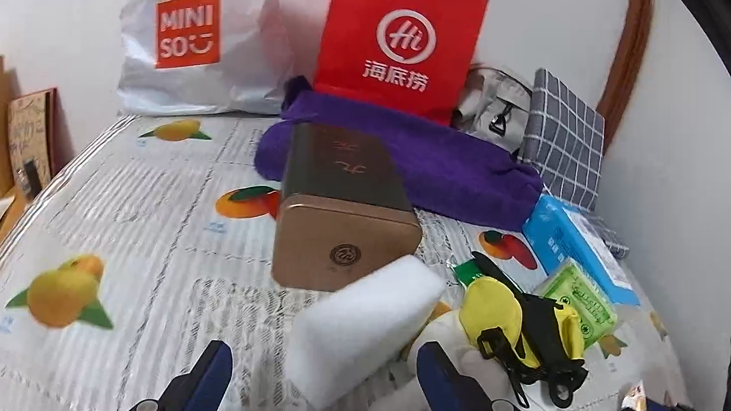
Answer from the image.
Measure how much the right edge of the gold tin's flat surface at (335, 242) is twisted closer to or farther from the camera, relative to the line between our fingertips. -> Farther by 2°.
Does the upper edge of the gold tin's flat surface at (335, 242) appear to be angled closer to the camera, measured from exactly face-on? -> Yes.
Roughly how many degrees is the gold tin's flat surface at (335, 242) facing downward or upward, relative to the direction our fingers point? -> Down by 29°.
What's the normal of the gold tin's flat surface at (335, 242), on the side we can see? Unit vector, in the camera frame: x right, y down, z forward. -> (0.15, 0.55, -0.82)
